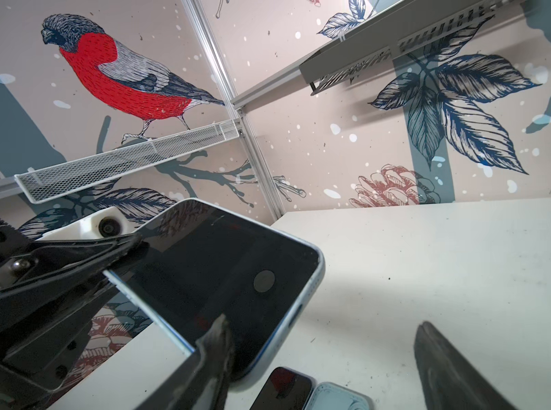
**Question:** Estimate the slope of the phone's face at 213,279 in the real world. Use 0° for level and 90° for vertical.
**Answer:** 17 degrees.

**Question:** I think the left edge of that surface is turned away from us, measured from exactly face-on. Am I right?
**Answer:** Yes.

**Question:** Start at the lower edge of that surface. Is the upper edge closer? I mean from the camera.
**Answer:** No.

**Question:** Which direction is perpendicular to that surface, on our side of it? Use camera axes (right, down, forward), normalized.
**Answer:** (-0.39, -0.75, -0.53)

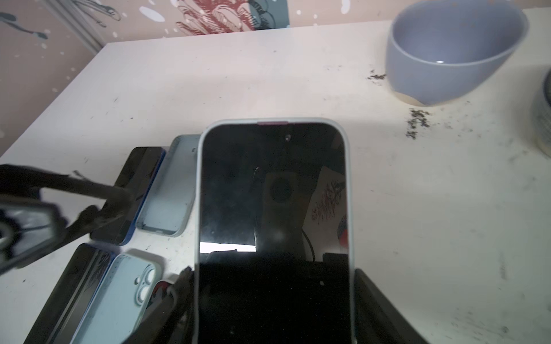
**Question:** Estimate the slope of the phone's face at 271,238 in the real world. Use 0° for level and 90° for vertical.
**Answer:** 26 degrees.

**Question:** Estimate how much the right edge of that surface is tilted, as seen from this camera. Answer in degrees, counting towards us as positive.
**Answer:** 1

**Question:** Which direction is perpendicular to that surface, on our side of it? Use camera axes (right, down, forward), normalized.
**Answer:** (-0.01, -0.09, -1.00)

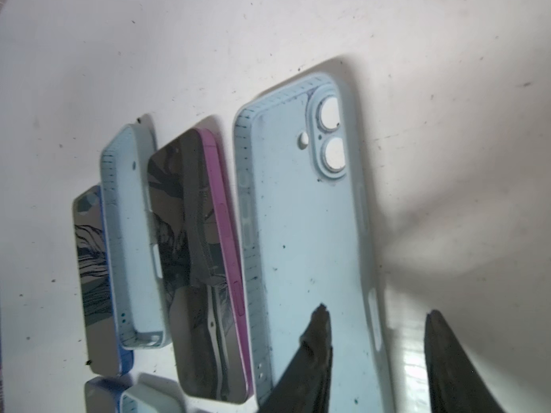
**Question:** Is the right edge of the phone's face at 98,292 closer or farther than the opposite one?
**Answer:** Closer.

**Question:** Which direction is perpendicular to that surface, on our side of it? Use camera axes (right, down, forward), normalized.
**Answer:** (-0.74, 0.10, -0.66)

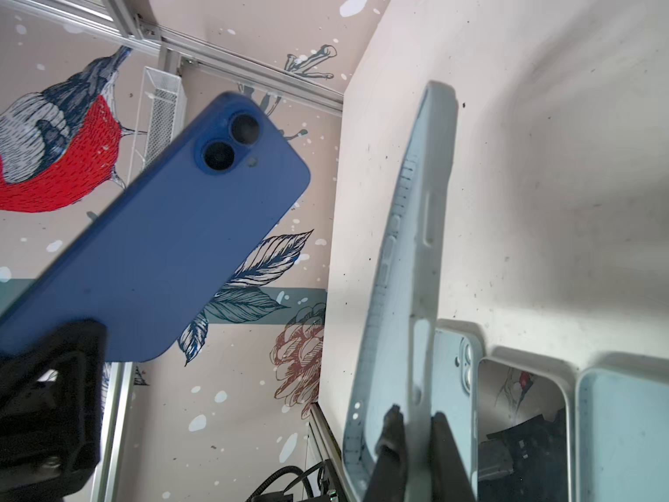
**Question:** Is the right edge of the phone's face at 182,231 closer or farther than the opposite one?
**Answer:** Farther.

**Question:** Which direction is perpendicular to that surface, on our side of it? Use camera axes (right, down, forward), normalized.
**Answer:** (0.54, 0.49, -0.68)

